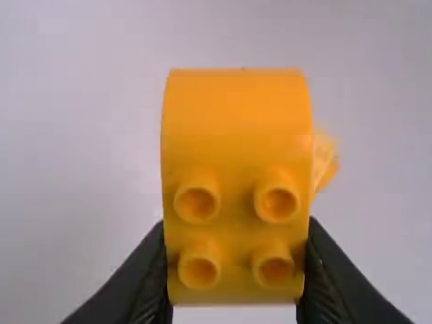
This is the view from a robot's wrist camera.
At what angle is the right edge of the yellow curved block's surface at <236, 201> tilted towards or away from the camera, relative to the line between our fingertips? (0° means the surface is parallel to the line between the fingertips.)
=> away by 2 deg
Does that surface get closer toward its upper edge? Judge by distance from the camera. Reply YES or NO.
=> YES
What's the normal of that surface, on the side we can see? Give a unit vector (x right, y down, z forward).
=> (-0.02, 0.33, -0.94)
